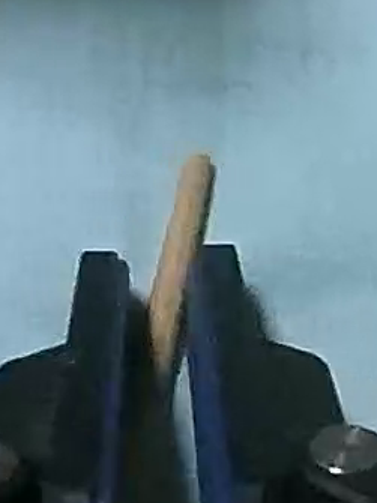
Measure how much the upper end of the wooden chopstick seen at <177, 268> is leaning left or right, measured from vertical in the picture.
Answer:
right by 11°
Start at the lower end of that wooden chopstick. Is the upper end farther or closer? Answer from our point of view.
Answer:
farther
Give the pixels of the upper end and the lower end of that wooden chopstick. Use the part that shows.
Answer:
<200, 151> and <153, 384>
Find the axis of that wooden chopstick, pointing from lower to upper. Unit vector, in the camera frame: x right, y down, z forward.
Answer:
x=0.17, y=-0.90, z=0.39
